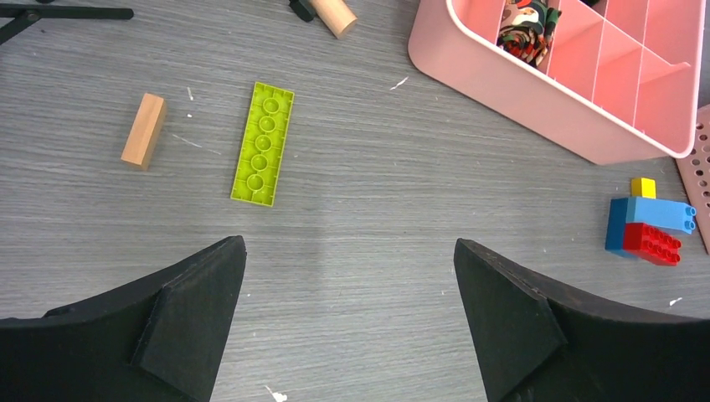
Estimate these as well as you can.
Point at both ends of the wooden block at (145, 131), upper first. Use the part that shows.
(158, 96) and (132, 167)
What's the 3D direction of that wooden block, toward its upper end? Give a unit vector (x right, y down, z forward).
(0.23, -0.96, 0.18)
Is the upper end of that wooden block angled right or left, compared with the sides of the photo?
Right
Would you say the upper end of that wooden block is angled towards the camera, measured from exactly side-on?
No
